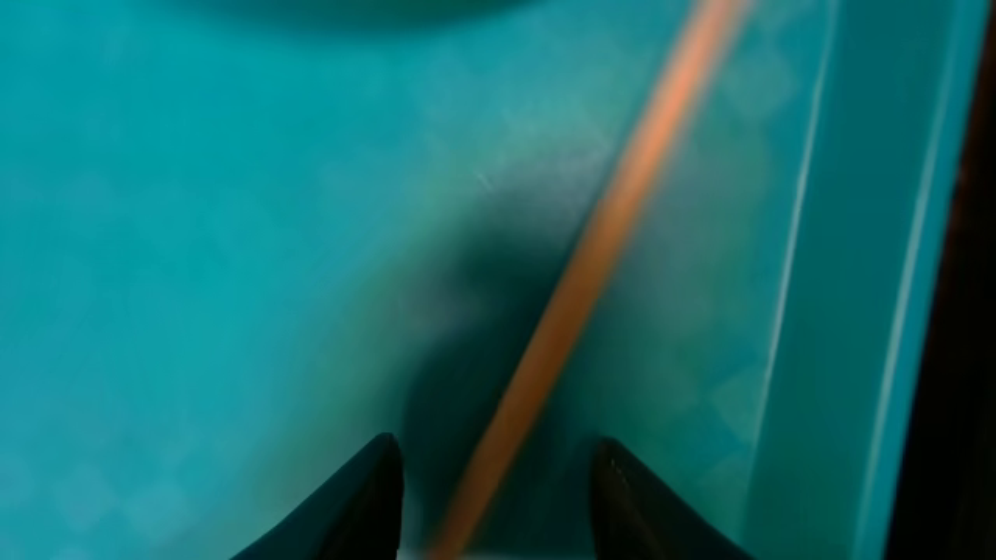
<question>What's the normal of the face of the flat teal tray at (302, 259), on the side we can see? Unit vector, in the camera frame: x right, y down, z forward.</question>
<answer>[-0.07, 0.01, -1.00]</answer>
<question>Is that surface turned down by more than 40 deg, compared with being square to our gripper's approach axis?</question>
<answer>no</answer>
